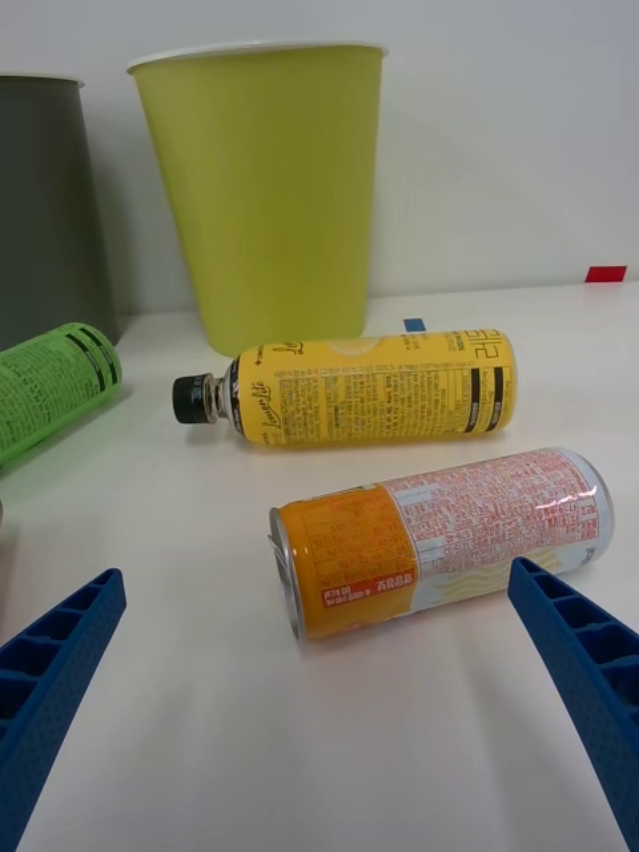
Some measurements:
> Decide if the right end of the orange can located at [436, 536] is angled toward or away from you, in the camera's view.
away
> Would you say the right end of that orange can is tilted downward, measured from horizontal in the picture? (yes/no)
no
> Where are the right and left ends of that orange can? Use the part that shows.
[605, 485] and [280, 581]
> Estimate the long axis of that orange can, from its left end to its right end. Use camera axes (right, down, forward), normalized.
[0.95, -0.22, 0.21]
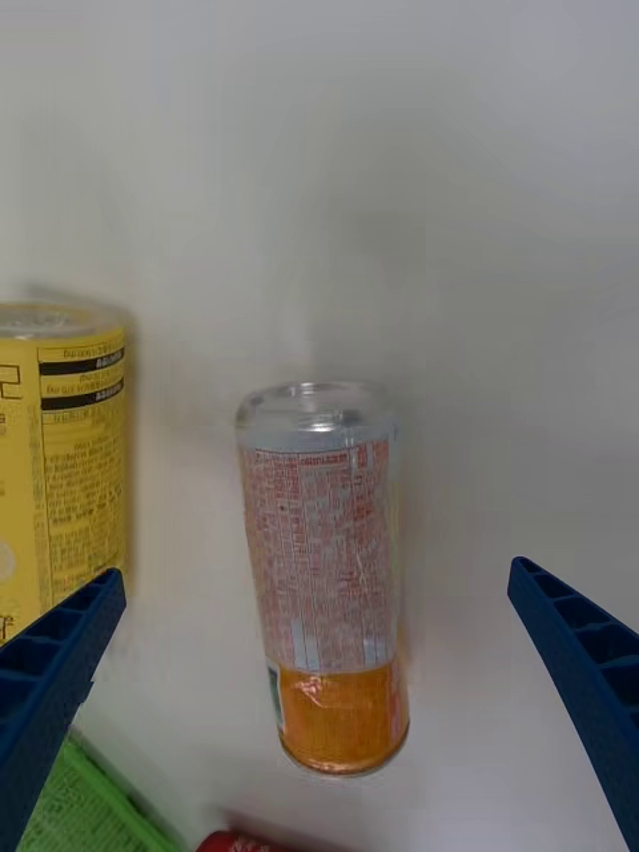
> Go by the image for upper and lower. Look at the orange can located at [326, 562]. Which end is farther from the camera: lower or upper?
lower
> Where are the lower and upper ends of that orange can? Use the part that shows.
[347, 774] and [308, 382]
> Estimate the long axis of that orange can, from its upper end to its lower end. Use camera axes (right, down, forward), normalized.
[0.09, 0.95, 0.29]
